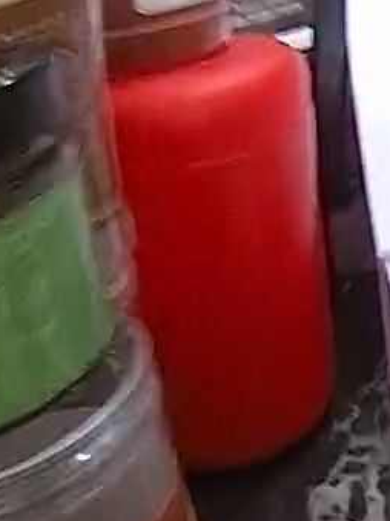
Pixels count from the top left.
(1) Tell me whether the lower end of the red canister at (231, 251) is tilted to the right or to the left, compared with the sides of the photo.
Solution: Right.
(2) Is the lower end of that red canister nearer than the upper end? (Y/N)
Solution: N
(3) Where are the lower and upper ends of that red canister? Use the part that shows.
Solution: (272, 457) and (206, 43)
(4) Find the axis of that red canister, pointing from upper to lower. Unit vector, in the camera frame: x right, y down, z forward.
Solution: [0.20, 0.91, 0.36]
